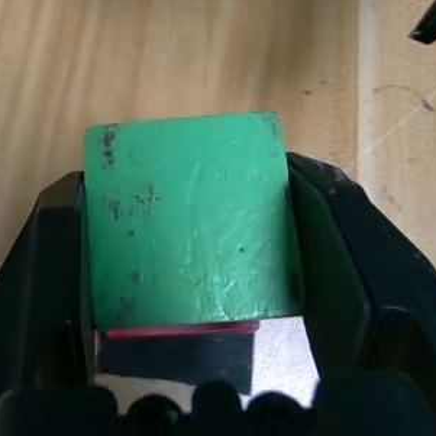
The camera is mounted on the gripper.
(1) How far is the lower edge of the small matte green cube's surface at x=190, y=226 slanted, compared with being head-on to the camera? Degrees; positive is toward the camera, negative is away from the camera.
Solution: 12
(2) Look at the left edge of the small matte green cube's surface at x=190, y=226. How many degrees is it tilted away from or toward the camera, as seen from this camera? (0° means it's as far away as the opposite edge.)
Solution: Toward by 2 deg.
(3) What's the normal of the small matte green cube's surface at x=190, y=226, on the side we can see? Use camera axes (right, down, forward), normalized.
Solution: (0.08, -0.22, -0.97)
